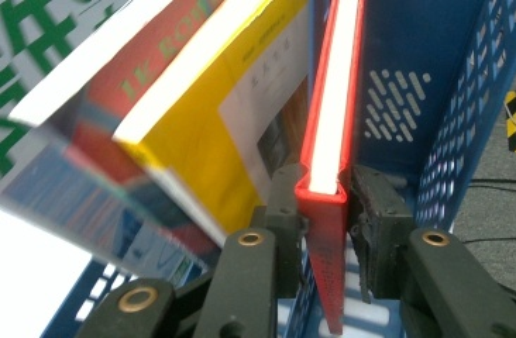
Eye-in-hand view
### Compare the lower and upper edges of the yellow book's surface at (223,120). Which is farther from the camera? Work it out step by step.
Normal (right, down, forward): (0.82, 0.30, -0.48)
Result: The lower edge

